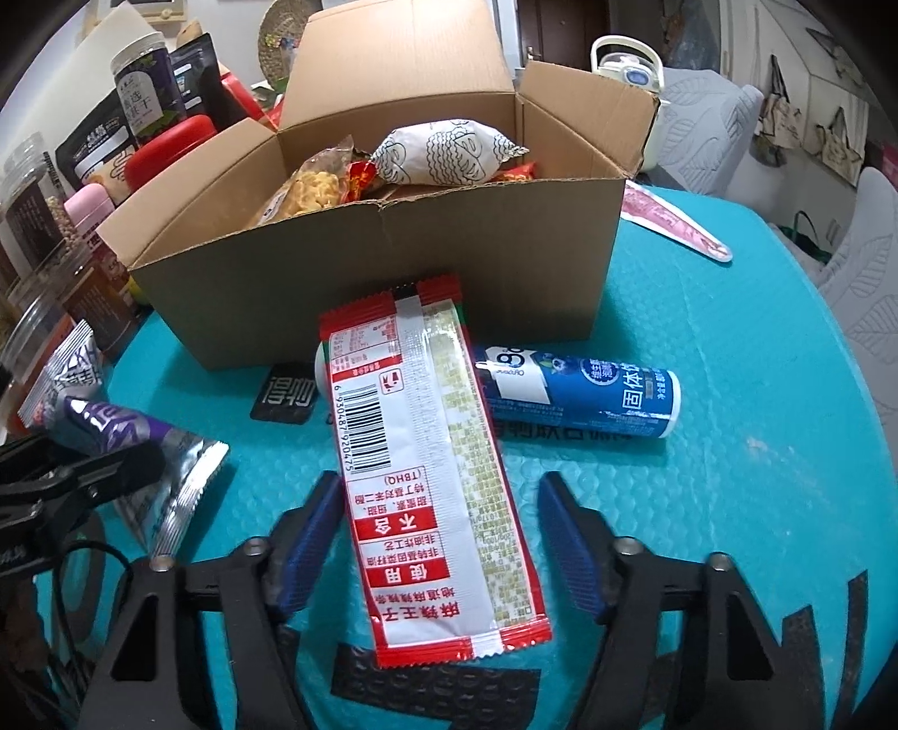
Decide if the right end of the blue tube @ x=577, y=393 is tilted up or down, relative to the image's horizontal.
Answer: Down
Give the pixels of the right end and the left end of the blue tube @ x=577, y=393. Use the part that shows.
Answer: x=680, y=408 and x=473, y=378
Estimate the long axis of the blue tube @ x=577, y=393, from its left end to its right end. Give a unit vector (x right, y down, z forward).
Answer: [0.97, 0.13, -0.18]
